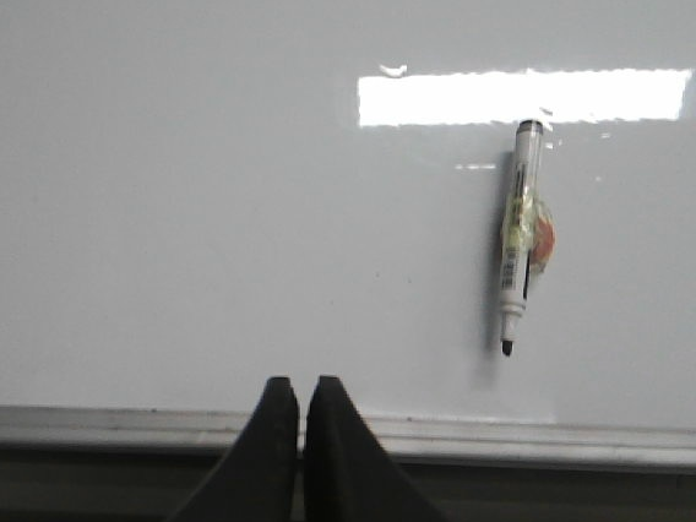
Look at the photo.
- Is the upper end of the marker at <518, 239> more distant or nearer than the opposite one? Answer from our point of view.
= More distant
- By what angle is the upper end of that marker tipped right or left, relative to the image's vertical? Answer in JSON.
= {"direction": "right", "degrees": 6}
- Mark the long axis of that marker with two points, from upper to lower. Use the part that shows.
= <530, 120> and <506, 355>
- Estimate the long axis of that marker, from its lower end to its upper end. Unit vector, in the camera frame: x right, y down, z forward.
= x=0.18, y=-0.93, z=0.31
